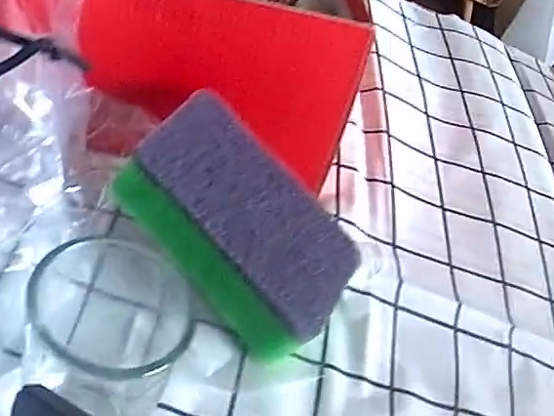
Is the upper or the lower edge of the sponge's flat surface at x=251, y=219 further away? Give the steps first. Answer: Normal (right, down, forward): [0.56, -0.52, -0.64]
Result: upper
